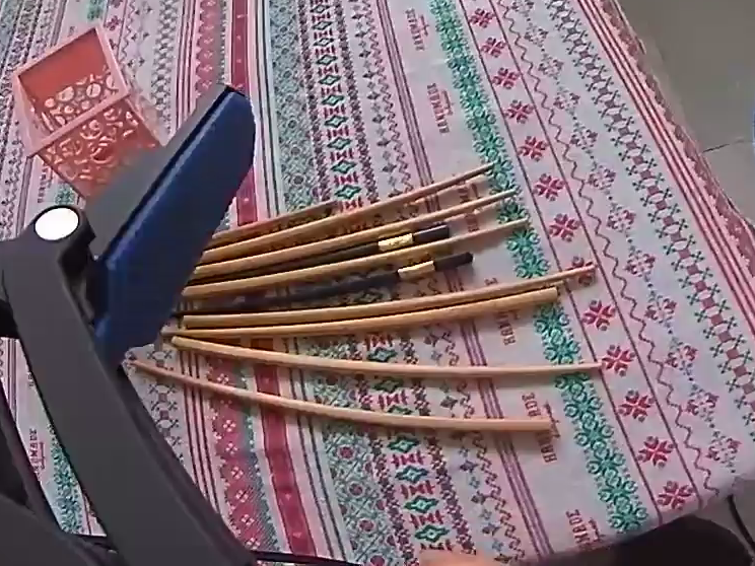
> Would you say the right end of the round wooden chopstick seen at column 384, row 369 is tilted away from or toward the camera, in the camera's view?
toward the camera
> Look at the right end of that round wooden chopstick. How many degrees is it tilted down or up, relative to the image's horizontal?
3 degrees down
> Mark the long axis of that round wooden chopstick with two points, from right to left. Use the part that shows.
column 600, row 364 and column 169, row 339
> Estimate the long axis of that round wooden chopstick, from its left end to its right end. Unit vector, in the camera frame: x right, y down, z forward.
(0.97, 0.02, -0.23)
